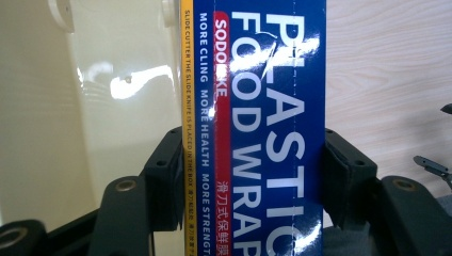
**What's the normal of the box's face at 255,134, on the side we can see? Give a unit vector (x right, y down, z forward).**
(0.11, 0.04, -0.99)

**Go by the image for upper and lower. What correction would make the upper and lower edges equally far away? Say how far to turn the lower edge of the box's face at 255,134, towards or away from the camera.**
turn it 4° towards the camera

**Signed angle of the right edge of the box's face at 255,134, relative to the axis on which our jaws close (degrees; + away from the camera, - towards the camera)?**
6

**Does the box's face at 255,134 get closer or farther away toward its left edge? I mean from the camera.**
closer

